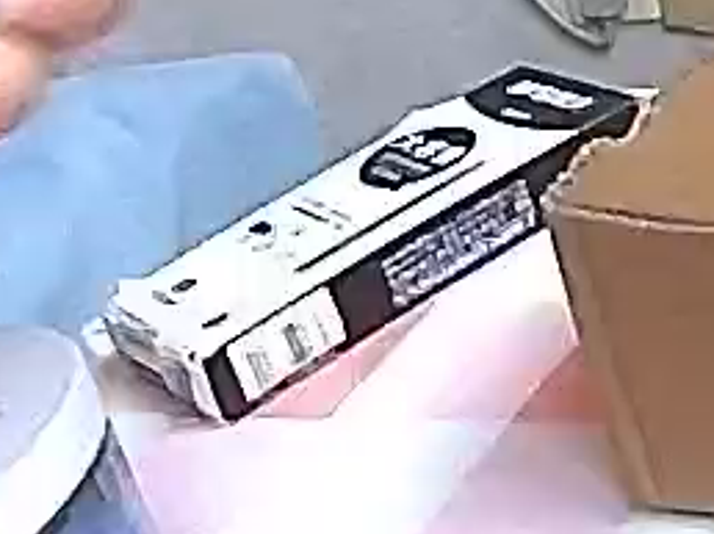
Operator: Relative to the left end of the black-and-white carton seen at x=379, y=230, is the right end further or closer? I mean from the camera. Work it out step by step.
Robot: Ends: right x=635, y=74; left x=130, y=396
Axis, left to right (right, down, forward): [0.79, -0.48, 0.38]
Result: Further
